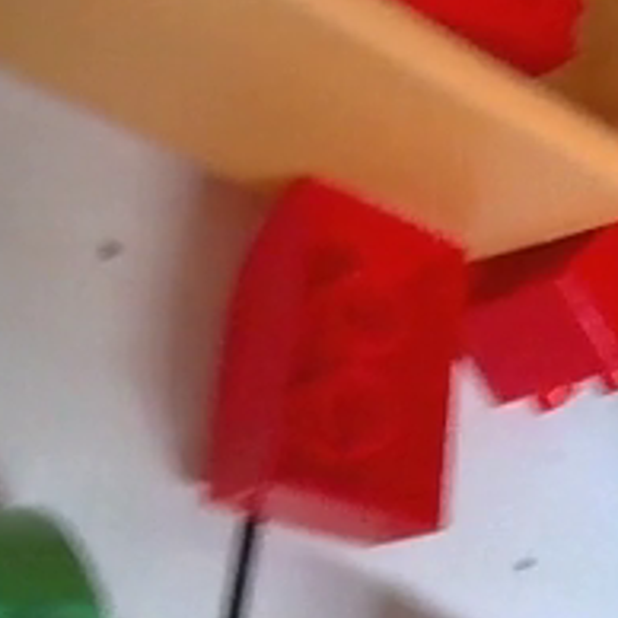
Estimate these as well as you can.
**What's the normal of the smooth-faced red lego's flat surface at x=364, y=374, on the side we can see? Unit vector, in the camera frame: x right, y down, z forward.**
(0.51, -0.26, -0.82)

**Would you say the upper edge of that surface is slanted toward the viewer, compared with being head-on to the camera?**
no

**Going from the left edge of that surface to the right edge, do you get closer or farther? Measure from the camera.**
farther

